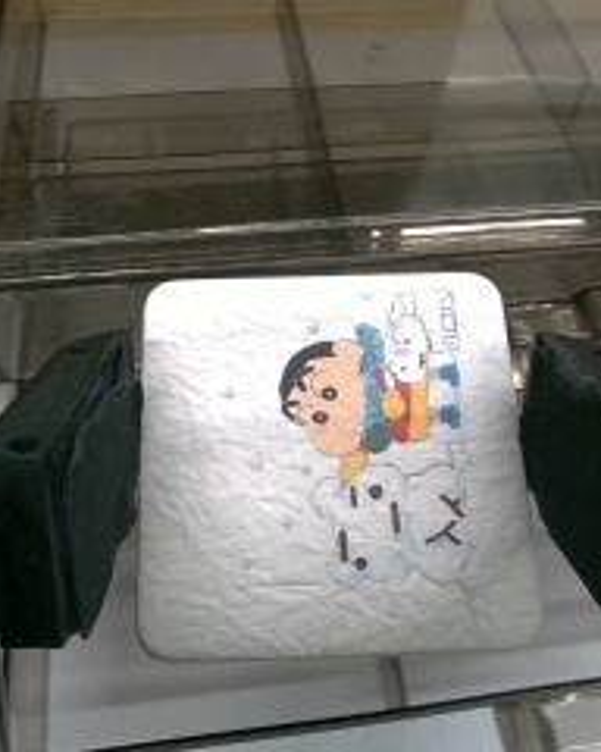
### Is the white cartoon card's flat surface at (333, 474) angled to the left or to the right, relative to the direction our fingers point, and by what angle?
To the right by 2°

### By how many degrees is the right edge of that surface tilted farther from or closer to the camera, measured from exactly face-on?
Farther from the camera by 5°

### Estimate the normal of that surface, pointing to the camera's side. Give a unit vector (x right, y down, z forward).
[0.04, -0.21, -0.98]

